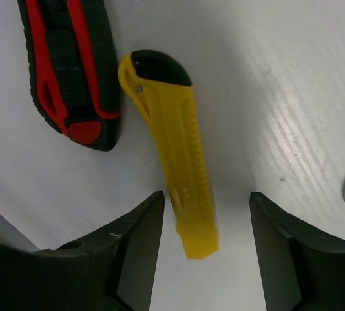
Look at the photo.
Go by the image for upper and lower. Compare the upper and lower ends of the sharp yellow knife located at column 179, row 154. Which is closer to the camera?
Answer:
upper
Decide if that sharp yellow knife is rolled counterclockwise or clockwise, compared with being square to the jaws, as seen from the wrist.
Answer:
counterclockwise
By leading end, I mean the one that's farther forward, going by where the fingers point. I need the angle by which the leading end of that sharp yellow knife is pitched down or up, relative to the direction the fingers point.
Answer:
up by 66°
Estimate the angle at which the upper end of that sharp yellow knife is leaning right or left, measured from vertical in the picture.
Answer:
left by 14°
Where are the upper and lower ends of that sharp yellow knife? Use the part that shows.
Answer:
column 152, row 47 and column 205, row 257
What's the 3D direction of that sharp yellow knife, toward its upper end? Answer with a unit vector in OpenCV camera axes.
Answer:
x=-0.24, y=-0.90, z=-0.37
